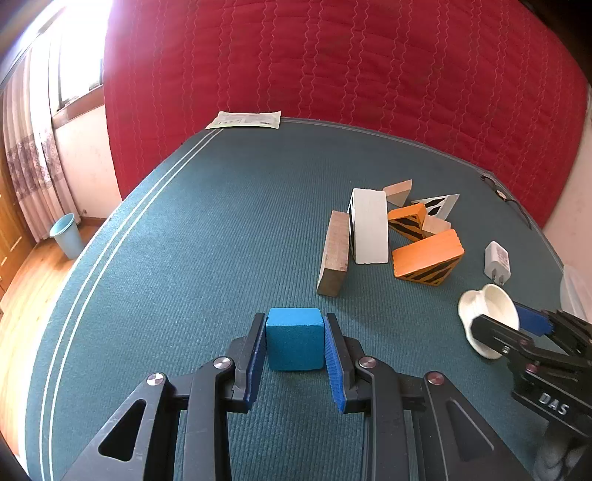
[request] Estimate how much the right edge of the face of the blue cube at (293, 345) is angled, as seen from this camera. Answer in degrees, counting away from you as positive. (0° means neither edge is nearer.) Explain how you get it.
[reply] Normal (right, down, forward): (0.04, 0.16, -0.99)
Result: 2
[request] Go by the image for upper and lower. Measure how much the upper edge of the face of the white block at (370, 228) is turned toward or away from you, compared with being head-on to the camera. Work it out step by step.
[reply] Normal (right, down, forward): (0.10, -0.01, -1.00)
Result: away from me by 4 degrees
